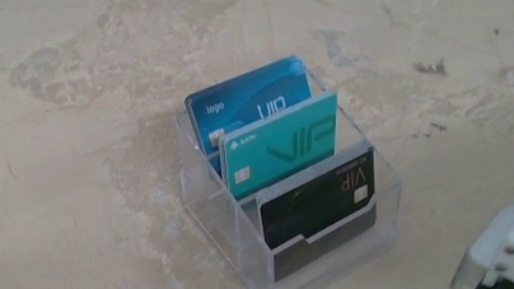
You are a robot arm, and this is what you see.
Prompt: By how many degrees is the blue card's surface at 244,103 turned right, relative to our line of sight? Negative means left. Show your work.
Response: Normal (right, down, forward): (0.56, -0.03, -0.83)
Result: 33

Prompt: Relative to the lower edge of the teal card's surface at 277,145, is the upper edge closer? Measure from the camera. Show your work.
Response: Normal (right, down, forward): (0.63, 0.33, -0.70)
Result: Yes

